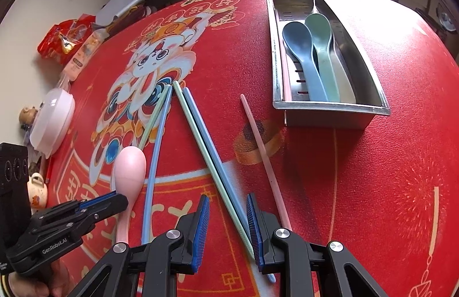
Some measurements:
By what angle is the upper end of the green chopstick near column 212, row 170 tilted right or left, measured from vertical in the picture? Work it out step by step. Ends: upper column 174, row 81; lower column 254, row 258
Result: 24 degrees left
